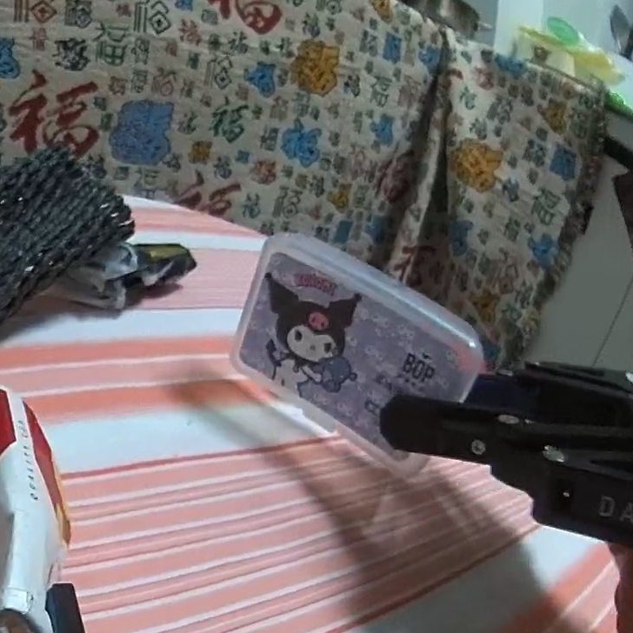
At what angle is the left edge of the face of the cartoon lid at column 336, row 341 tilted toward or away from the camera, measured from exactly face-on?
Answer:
26 degrees away from the camera
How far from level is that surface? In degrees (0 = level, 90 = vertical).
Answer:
84 degrees
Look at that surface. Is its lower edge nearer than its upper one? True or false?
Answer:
False
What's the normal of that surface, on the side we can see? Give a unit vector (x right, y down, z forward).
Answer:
x=-0.43, y=0.31, z=-0.85
